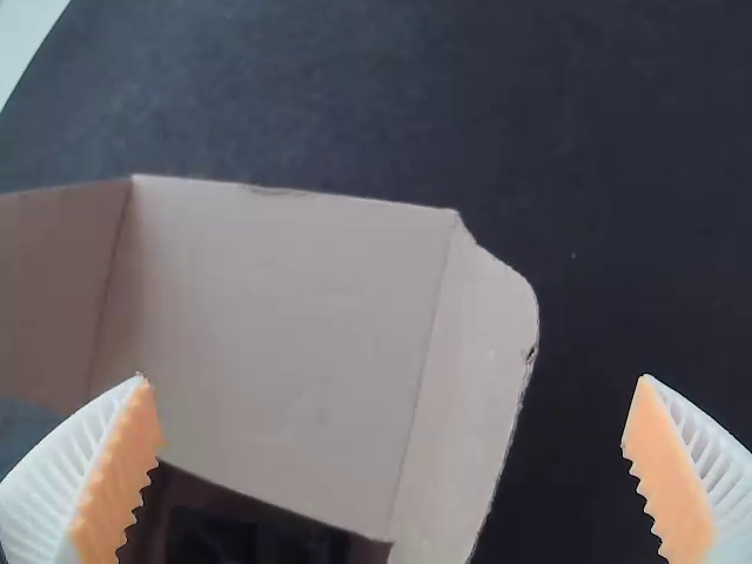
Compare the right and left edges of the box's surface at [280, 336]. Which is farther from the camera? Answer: The left edge
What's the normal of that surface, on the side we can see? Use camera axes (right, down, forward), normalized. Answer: x=-0.32, y=-0.18, z=-0.93
